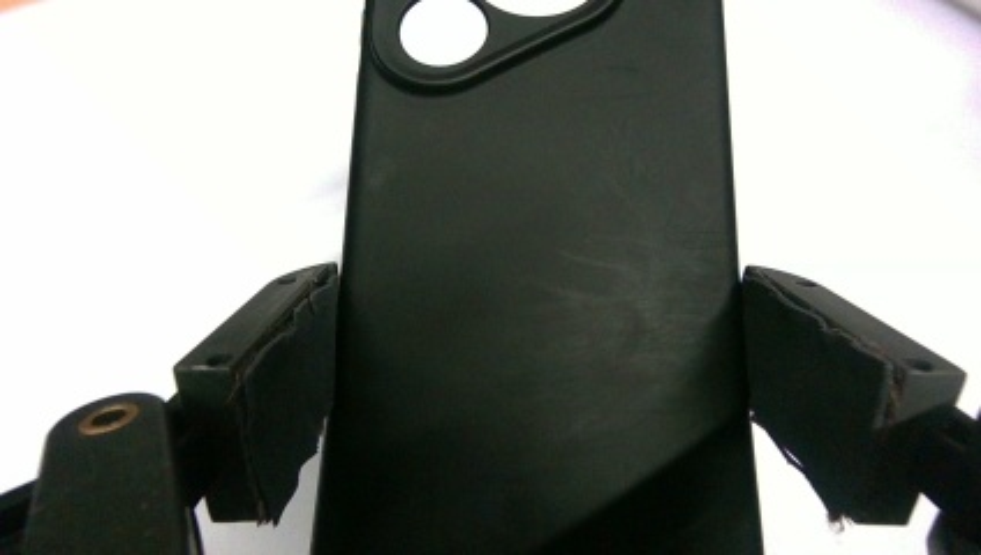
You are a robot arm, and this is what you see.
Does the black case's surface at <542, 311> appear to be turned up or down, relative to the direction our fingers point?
up
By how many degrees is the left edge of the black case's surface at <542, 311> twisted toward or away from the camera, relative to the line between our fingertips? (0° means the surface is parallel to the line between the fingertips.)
away by 5°
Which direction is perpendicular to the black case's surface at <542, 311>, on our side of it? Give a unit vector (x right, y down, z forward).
x=-0.09, y=-0.19, z=-0.98
